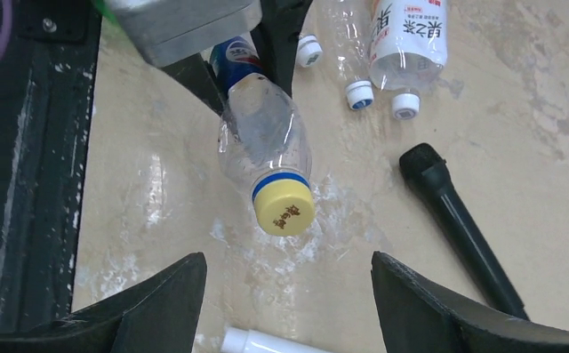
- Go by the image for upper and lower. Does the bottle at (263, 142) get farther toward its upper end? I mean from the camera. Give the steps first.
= Ends: upper (231, 38); lower (292, 235)
Axis, lower to upper (right, down, forward): [-0.26, -0.78, 0.57]
Result: Yes
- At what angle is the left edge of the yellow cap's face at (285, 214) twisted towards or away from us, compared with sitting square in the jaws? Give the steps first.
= Normal (right, down, forward): [0.16, 0.56, -0.82]
Line between the fingertips: [1.00, 0.00, -0.02]
Result: Towards by 10°
